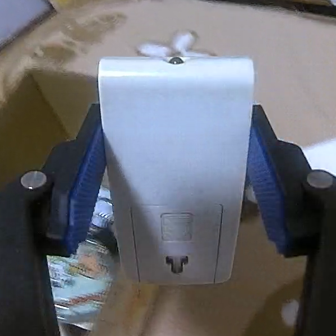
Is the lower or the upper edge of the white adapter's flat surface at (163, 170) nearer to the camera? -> Upper.
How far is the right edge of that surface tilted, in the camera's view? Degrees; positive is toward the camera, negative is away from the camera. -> 6
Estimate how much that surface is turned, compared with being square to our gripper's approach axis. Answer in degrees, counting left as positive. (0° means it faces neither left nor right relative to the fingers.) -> 4
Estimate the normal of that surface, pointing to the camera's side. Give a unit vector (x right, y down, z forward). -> x=-0.09, y=0.40, z=-0.91
